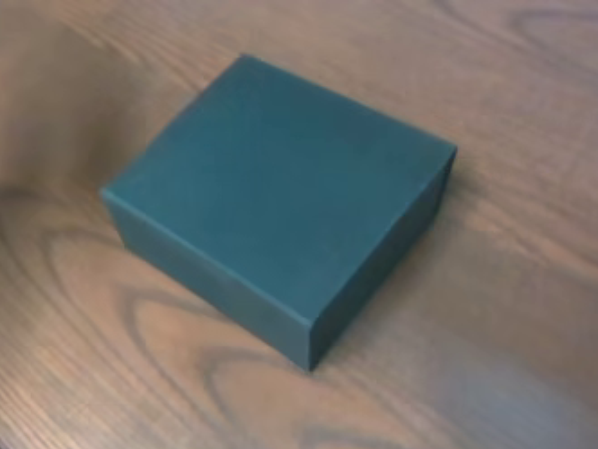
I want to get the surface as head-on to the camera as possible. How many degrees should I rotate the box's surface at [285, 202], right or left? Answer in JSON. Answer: {"turn": "right", "degrees": 4}
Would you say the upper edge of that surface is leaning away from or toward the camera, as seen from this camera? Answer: away
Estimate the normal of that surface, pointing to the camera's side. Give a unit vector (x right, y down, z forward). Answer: [-0.03, -0.58, -0.82]
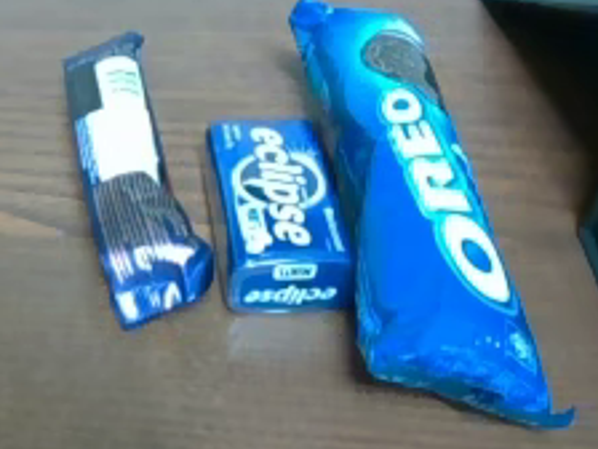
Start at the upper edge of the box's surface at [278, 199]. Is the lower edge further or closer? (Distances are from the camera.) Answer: closer
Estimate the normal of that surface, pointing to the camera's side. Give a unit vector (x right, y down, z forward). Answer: [0.12, -0.73, -0.67]
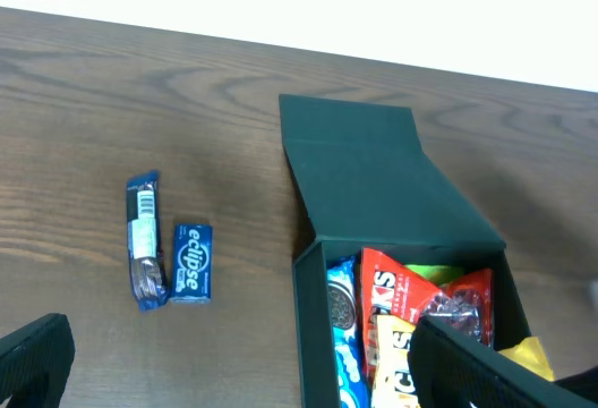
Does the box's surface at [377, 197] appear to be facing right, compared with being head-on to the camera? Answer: yes
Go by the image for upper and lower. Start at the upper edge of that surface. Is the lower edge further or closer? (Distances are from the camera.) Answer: closer
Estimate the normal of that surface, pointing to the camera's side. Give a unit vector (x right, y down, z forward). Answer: [0.24, -0.77, -0.58]
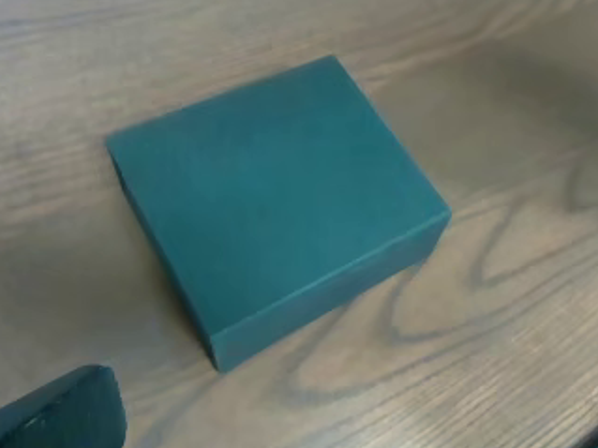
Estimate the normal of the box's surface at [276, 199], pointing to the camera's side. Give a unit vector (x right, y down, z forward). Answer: [0.06, -0.45, -0.89]
